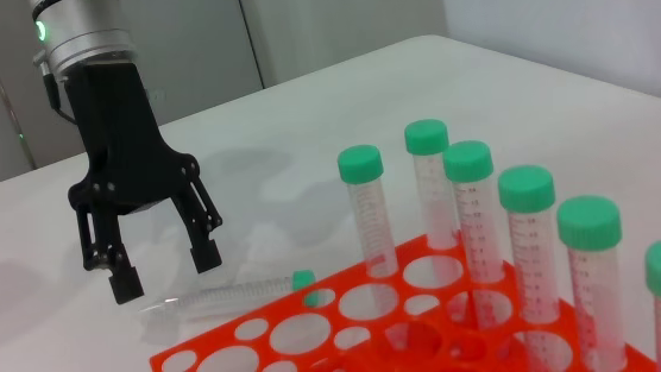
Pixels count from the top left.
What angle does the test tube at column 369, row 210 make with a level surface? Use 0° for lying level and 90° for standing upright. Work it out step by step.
Ends: lower column 384, row 277; upper column 355, row 146
Axis, upper to lower (right, down, forward): x=0.19, y=0.80, z=0.57
Up: x=-0.18, y=-0.87, z=-0.46
Result: 83°
